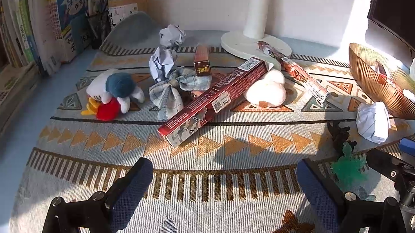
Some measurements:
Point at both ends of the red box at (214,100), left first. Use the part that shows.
(165,140) and (263,61)

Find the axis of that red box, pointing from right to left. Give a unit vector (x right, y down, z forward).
[-0.71, 0.60, -0.37]

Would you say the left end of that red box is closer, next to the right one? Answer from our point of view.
yes

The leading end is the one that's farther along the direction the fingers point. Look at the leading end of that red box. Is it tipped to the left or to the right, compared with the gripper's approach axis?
right

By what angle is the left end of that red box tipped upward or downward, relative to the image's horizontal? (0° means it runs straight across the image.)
39° down

